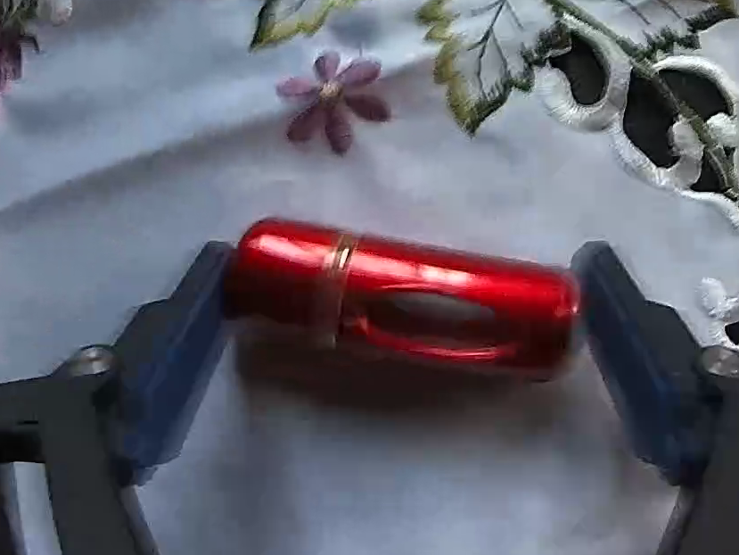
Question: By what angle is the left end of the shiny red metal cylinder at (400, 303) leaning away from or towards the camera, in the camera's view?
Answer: 3 deg away from the camera

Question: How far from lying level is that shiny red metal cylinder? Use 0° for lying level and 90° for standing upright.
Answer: 2 deg

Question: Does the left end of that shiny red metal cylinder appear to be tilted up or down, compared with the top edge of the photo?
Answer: Up

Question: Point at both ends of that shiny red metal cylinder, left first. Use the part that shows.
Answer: (228, 255) and (575, 336)

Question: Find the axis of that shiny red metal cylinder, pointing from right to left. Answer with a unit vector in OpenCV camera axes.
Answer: [-0.96, -0.24, 0.11]

